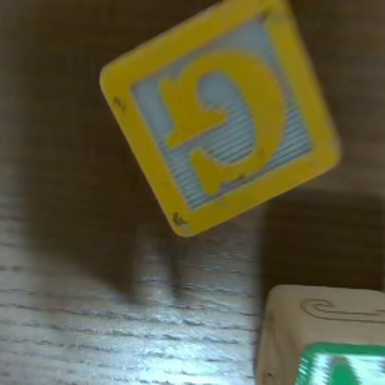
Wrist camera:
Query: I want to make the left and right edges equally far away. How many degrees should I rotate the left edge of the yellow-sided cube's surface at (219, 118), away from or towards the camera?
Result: Turn it away from the camera by 7°.
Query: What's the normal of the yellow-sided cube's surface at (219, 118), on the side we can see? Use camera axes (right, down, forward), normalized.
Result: (0.07, 0.18, -0.98)
